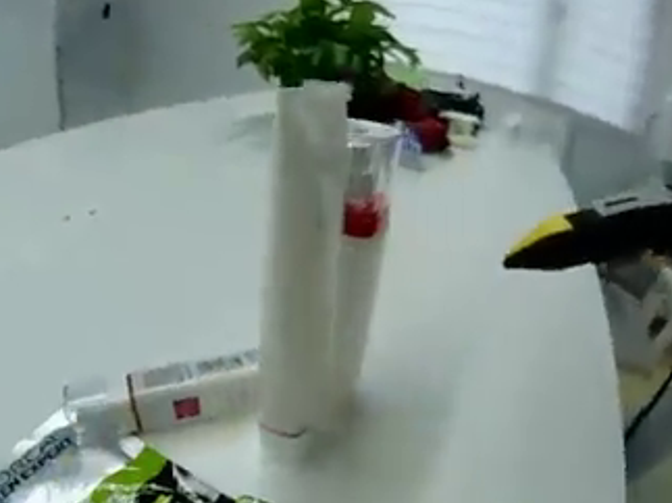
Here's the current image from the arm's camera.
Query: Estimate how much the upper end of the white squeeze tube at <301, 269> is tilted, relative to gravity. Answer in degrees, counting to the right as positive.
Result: -2
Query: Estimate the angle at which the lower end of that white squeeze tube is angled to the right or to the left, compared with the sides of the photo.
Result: Left by 4 degrees
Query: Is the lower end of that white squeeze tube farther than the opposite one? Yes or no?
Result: Yes
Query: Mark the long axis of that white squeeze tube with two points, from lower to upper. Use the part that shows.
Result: <288, 459> and <313, 82>
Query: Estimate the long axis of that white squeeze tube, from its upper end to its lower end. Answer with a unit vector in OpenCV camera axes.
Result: x=-0.10, y=0.89, z=0.45
